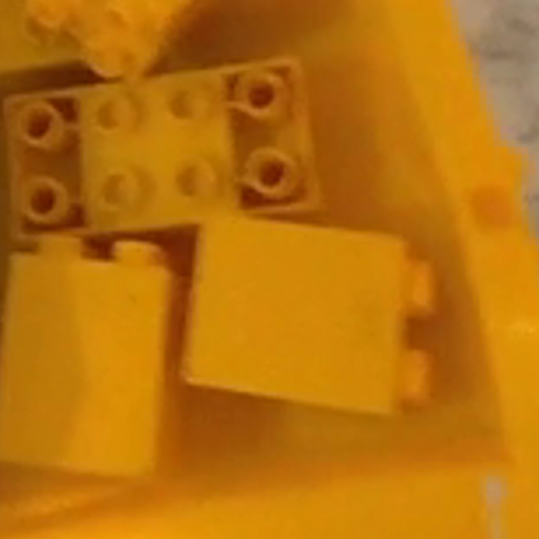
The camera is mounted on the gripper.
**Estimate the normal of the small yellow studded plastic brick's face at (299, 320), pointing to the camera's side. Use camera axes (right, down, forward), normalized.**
x=-0.14, y=-0.13, z=-0.98

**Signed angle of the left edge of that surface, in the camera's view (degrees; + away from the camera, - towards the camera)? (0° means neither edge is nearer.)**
7

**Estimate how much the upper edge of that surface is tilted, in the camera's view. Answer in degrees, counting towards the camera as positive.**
-6

